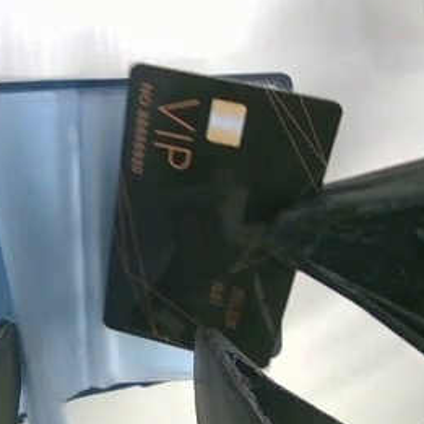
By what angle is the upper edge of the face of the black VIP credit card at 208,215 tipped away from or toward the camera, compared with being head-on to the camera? Toward the camera by 20°.
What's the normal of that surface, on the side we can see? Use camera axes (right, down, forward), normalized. x=-0.12, y=0.33, z=-0.94
